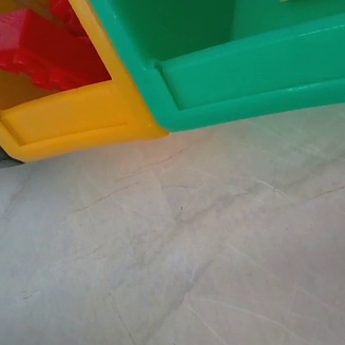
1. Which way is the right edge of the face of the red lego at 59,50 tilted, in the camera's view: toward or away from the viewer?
Away from the viewer.
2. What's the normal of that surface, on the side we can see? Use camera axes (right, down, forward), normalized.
x=0.65, y=-0.01, z=-0.76
